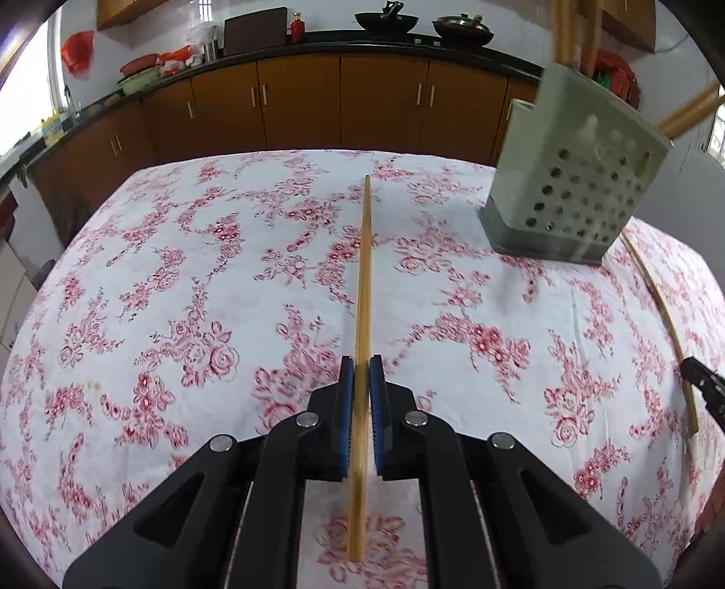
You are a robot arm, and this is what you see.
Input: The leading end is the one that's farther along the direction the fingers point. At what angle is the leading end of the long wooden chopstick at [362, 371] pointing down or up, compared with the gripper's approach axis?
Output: Up by 38°
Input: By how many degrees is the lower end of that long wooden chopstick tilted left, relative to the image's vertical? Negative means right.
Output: 2
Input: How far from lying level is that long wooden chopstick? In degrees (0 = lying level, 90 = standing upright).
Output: 1°
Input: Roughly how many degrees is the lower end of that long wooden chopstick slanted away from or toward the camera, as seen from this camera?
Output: Toward by 37°
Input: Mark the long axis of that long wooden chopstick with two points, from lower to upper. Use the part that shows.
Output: [355, 562] and [367, 175]
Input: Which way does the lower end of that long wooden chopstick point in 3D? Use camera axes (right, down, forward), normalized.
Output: [-0.03, 0.80, -0.60]
